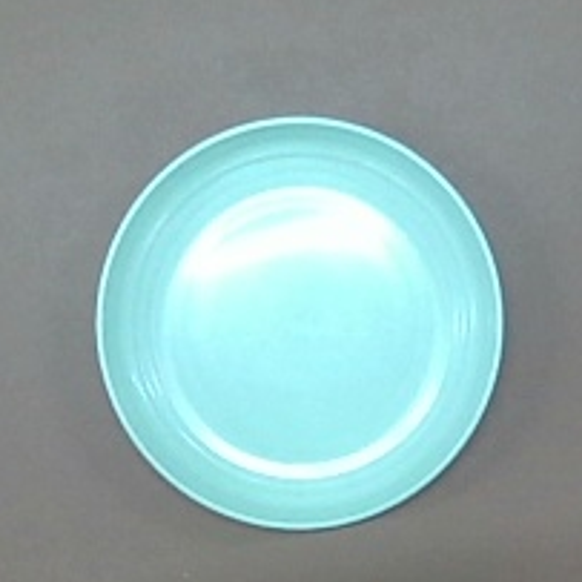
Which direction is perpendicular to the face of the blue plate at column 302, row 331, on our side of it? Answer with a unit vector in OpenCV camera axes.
[-0.03, -0.05, -1.00]

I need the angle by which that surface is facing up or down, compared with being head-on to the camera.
1 degree up.

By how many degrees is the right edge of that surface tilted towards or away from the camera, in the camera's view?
1 degree towards.

